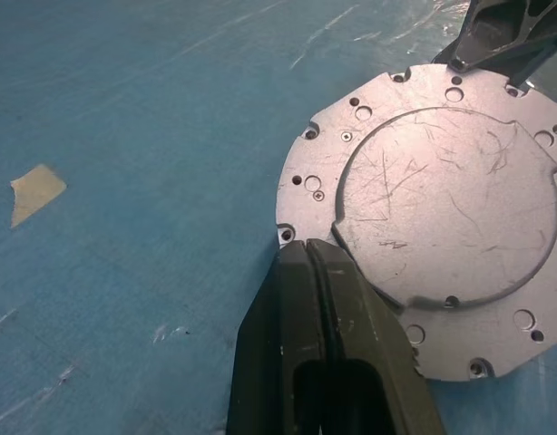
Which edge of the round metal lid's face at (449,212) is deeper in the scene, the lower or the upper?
upper

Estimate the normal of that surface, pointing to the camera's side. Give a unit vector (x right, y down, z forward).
[-0.06, -0.33, -0.94]

